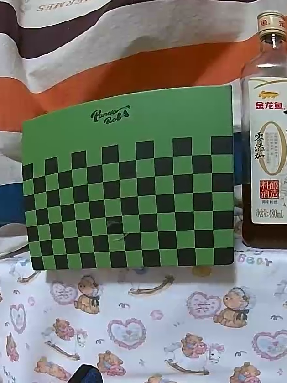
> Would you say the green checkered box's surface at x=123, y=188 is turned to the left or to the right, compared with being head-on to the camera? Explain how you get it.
Normal (right, down, forward): [-0.27, 0.03, -0.96]
Result: Left.
